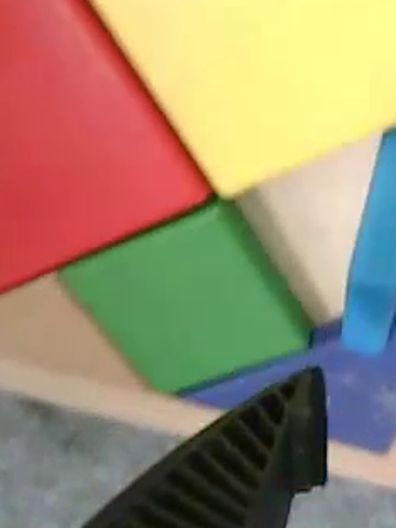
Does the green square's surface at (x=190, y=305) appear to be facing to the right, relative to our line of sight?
No.
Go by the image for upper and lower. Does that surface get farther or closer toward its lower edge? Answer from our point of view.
Farther.
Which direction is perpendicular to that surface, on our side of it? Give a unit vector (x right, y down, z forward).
[-0.21, 0.56, -0.80]
